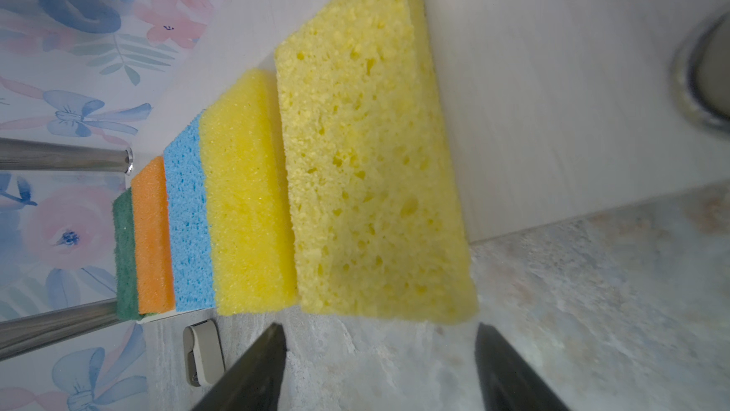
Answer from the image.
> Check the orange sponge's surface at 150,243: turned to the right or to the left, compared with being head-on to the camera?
Left
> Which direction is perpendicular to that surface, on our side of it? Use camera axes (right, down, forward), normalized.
x=-0.62, y=0.04, z=-0.78
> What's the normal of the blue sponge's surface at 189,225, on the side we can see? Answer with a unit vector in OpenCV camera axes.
x=-0.63, y=0.04, z=-0.78
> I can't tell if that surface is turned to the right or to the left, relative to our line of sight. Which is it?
Left
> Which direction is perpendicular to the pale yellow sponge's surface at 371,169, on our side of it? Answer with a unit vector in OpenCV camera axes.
x=-0.61, y=0.04, z=-0.79
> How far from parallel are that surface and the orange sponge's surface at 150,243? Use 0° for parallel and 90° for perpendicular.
1 deg
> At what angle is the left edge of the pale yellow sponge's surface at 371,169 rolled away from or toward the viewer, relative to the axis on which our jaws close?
35 deg away
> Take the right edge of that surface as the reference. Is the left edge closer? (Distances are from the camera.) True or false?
False
